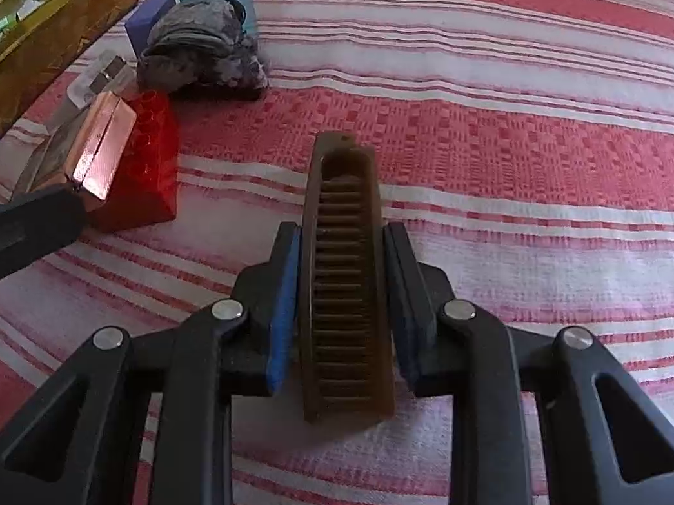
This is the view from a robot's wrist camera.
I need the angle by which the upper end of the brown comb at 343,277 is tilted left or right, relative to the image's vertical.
left by 3°

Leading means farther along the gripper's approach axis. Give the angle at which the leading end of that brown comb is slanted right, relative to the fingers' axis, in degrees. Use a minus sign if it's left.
-2

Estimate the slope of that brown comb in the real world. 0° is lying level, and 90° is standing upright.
2°

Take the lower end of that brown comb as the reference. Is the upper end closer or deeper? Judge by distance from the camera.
deeper

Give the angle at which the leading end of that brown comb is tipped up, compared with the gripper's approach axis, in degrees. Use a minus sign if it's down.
30

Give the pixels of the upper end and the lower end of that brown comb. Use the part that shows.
337,131 and 350,422

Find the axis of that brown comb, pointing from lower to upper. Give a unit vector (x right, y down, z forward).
x=-0.03, y=-0.88, z=0.47

